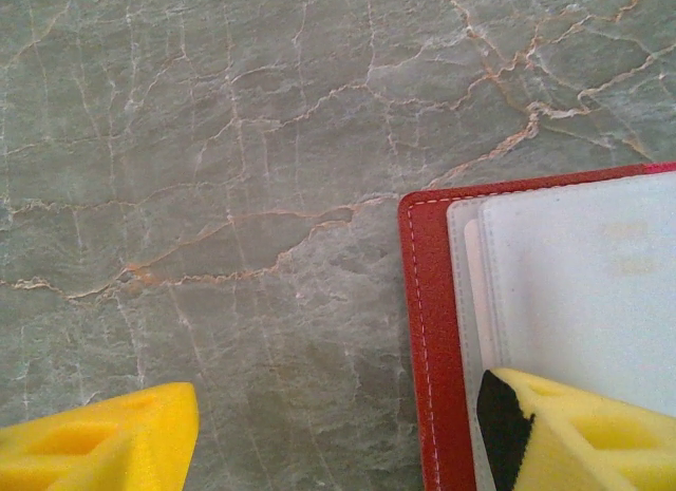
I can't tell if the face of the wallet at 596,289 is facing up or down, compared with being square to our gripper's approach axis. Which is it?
Up
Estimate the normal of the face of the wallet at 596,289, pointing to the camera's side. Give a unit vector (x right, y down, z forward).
x=-0.37, y=-0.08, z=-0.93
